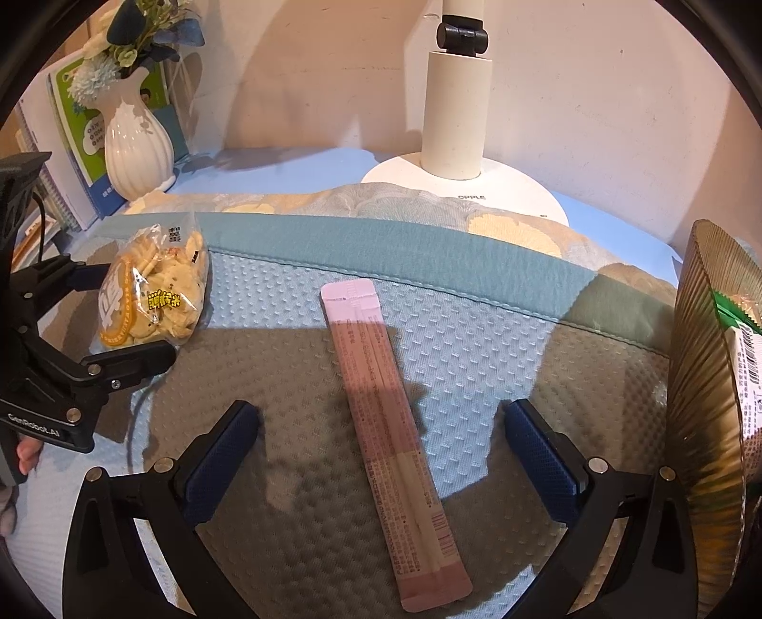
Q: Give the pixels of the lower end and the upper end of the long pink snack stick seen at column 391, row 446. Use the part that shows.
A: column 444, row 605 and column 343, row 279
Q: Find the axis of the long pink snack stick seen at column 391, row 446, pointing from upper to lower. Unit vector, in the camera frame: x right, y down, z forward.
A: (0.27, 0.76, -0.59)
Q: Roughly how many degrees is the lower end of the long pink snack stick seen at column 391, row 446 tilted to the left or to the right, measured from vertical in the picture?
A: Right by 17°.
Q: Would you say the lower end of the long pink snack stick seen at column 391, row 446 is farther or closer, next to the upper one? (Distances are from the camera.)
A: Closer.
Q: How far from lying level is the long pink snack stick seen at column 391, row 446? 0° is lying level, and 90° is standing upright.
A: 0°.
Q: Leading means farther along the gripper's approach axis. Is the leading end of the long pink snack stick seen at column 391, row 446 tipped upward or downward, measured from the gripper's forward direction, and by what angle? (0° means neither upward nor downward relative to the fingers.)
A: Up by 39°.
